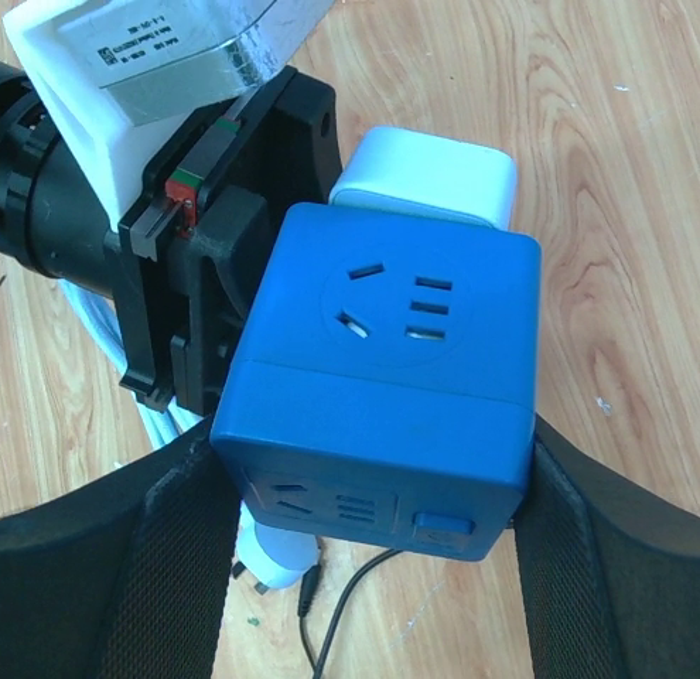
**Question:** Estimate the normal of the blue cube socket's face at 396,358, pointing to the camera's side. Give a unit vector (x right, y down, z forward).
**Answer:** (-0.02, -0.51, -0.86)

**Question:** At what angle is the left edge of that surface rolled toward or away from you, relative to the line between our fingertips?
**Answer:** toward me by 3 degrees

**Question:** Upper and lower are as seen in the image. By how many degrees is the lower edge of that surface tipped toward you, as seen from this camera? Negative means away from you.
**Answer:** 29

